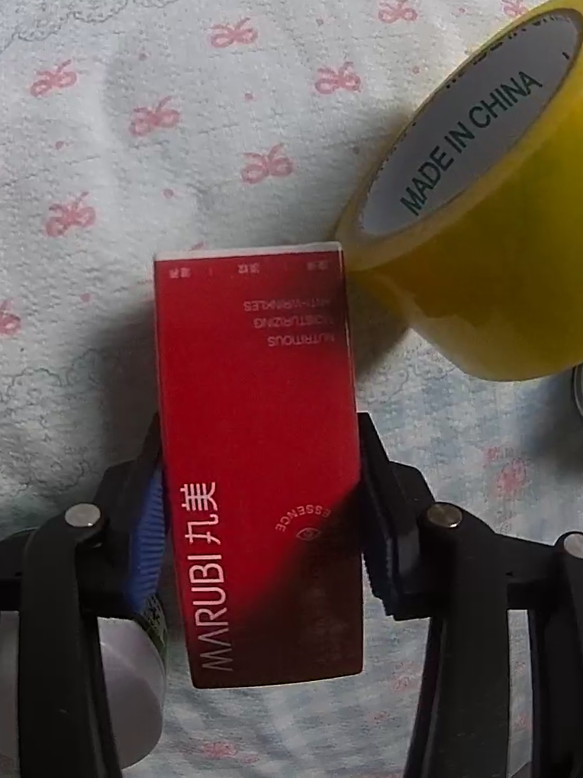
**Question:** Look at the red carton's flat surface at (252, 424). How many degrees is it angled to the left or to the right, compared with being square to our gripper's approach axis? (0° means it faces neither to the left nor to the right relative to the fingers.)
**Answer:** 3° to the right.

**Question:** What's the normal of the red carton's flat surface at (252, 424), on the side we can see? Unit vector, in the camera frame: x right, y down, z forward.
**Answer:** [0.11, 0.01, -0.99]

